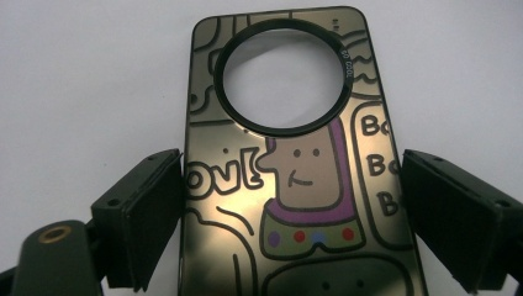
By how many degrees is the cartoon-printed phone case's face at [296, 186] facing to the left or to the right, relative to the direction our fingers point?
4° left

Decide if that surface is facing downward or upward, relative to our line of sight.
up

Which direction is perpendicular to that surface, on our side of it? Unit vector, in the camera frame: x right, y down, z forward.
[-0.06, -0.33, -0.94]

